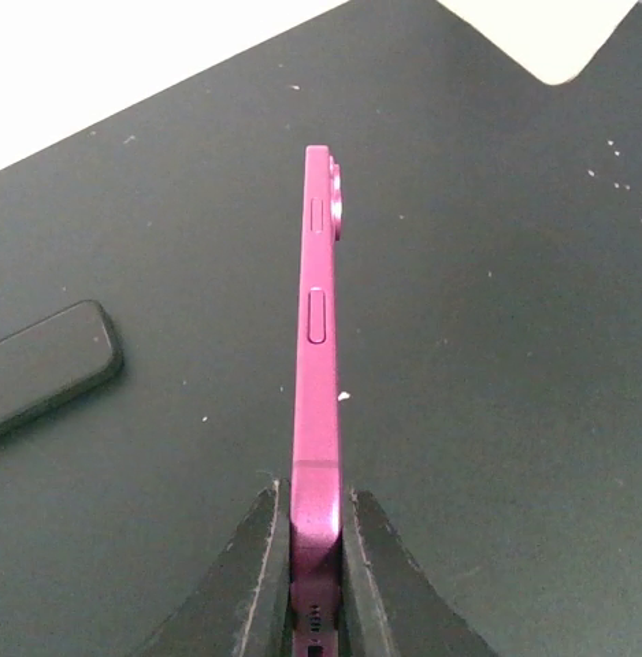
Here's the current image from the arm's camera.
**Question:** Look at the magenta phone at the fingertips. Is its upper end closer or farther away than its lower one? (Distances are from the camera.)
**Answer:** farther away

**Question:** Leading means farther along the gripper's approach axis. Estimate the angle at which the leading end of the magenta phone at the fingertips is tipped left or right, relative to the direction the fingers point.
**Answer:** right by 1°

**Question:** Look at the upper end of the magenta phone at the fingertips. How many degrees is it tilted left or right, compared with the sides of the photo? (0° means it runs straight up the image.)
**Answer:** right by 1°

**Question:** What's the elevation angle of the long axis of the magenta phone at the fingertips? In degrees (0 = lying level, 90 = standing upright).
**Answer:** 6°

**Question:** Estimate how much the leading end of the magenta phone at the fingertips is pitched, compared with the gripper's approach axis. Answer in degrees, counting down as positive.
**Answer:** -18

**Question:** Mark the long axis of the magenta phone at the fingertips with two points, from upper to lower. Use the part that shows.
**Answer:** (321, 145) and (312, 656)

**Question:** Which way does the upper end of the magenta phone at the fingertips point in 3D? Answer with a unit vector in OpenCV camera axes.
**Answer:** x=0.01, y=-0.68, z=0.73

